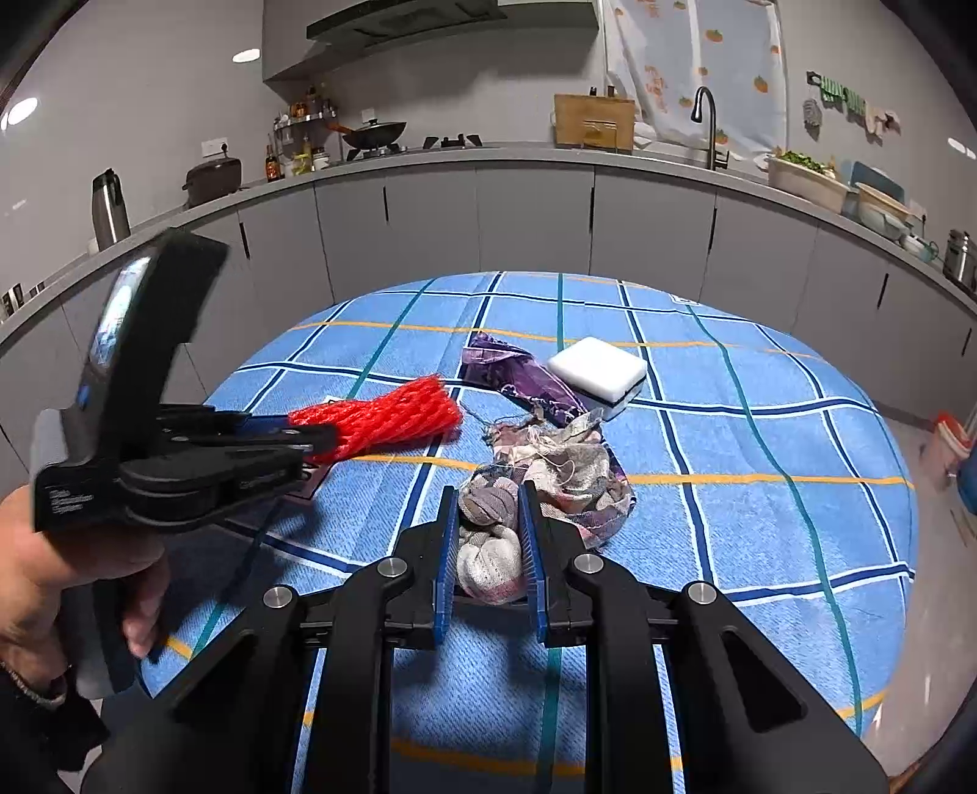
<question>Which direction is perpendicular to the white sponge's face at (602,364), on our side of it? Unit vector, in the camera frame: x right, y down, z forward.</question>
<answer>x=-0.08, y=-0.76, z=-0.65</answer>
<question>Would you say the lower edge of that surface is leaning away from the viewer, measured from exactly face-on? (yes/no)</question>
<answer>no</answer>
